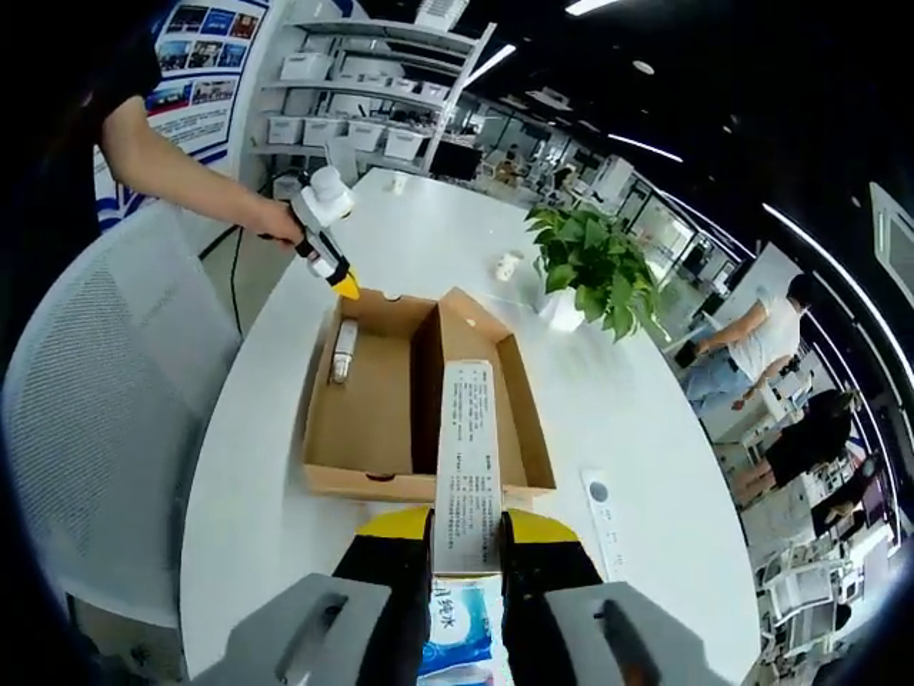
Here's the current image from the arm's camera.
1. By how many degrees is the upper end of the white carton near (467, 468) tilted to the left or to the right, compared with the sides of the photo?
Right by 1°
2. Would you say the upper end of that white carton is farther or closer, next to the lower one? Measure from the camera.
Farther
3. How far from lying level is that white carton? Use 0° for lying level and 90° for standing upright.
3°
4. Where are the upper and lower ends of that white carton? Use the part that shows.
(469, 360) and (465, 576)
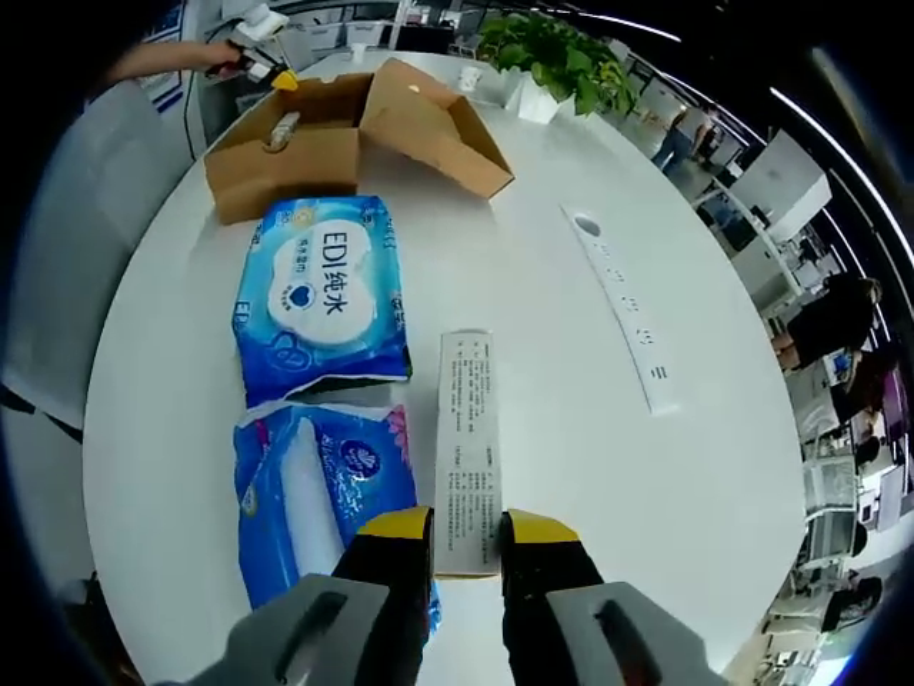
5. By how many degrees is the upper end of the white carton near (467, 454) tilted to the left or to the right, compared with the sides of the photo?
Right by 2°
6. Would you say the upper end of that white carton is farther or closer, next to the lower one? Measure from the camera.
Farther
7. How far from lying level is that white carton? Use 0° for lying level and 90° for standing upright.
9°
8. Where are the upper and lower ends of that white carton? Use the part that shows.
(471, 331) and (463, 576)
